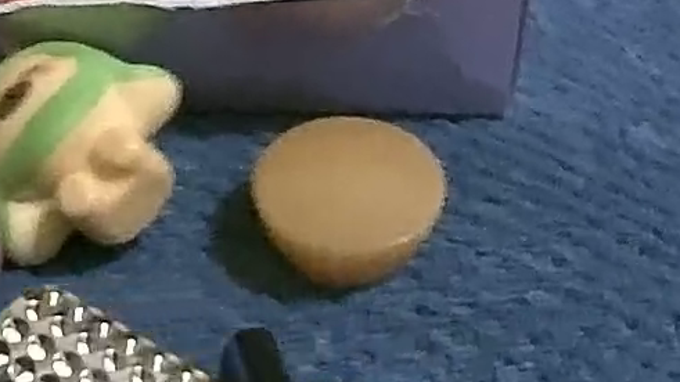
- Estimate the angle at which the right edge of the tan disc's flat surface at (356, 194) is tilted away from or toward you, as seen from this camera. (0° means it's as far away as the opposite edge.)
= 3° away.
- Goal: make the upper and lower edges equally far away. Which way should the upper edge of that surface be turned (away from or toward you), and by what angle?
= Turn it 44° toward me.
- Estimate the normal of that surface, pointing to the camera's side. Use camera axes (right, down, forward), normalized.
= (0.02, -0.70, -0.72)
